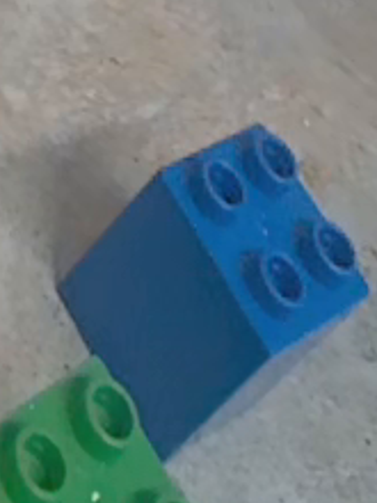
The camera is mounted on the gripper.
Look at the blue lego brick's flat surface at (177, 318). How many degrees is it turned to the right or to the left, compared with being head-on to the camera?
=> left by 38 degrees
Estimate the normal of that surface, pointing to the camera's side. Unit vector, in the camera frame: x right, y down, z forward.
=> x=-0.57, y=0.30, z=-0.76
